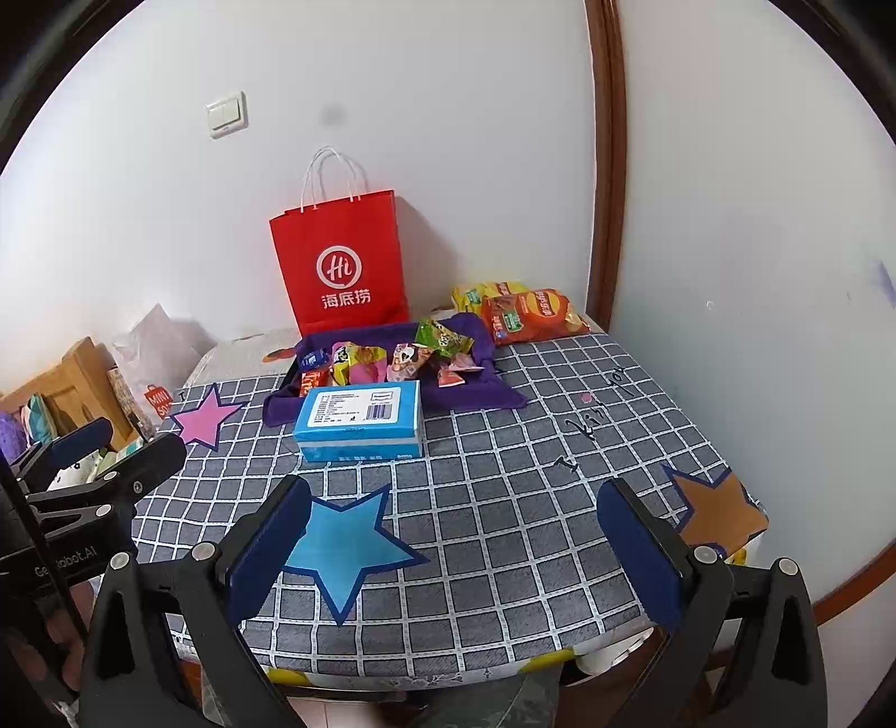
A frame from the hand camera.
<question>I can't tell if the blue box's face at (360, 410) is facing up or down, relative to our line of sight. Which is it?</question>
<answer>up</answer>
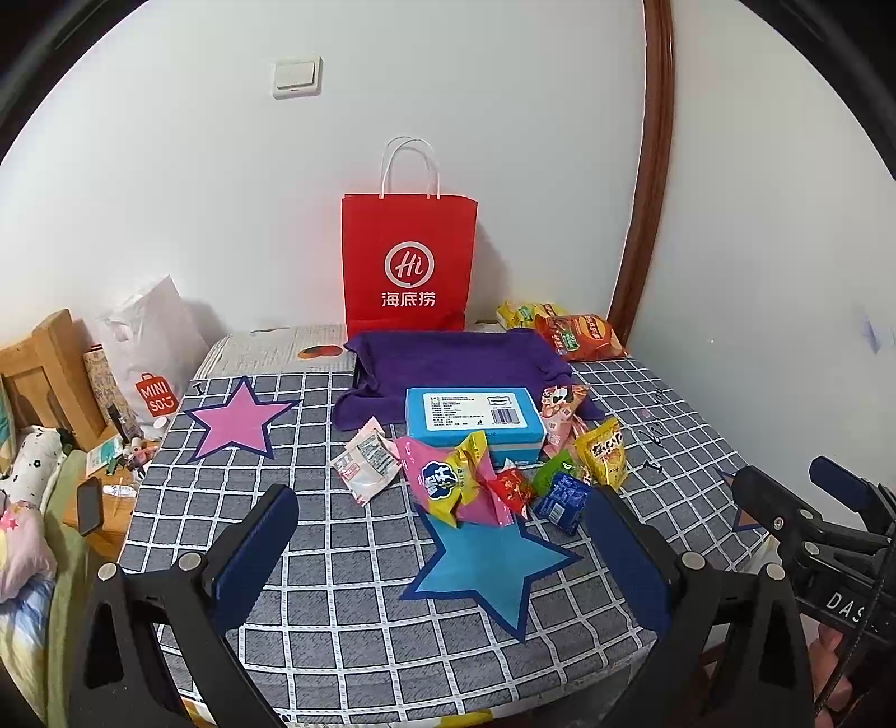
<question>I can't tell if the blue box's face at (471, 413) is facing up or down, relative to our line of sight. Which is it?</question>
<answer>up</answer>
